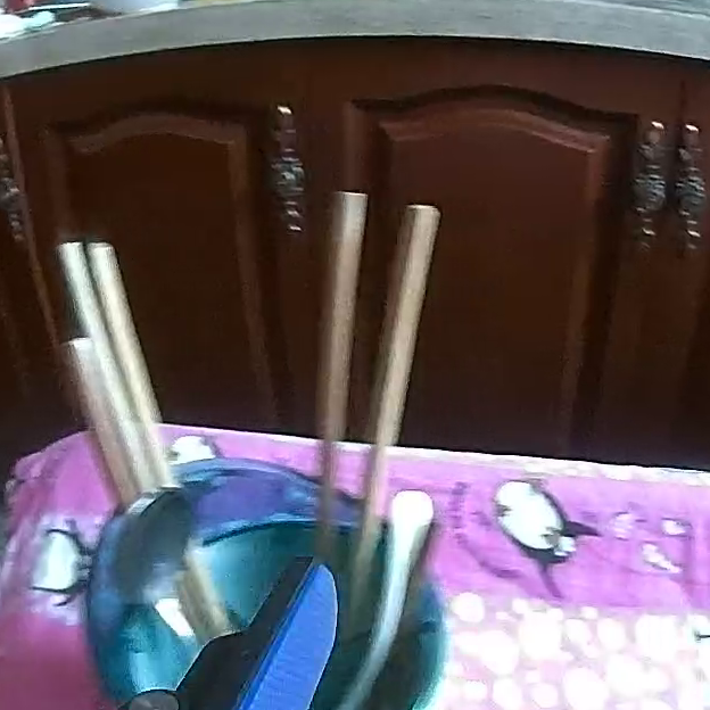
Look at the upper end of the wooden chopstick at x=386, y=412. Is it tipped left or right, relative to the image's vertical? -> right
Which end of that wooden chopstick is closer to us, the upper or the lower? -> upper
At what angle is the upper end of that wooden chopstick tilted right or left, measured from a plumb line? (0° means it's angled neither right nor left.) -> right by 16 degrees
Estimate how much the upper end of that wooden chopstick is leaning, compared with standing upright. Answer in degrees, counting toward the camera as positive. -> -27
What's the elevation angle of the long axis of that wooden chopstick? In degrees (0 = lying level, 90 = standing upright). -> 60 degrees
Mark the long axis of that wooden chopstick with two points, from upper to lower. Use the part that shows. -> x=426, y=205 and x=355, y=620
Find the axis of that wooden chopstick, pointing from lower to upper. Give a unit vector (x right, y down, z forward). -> x=0.17, y=-0.98, z=-0.11
